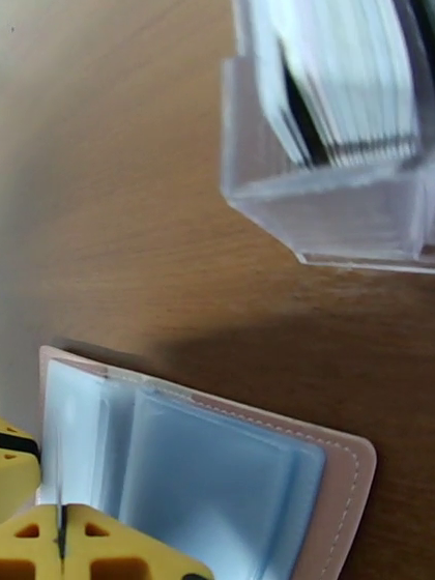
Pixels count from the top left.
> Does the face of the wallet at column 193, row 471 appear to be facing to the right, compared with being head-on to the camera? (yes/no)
no
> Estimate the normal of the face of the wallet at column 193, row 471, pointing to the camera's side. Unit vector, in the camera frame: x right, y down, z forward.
(-0.67, -0.06, -0.74)
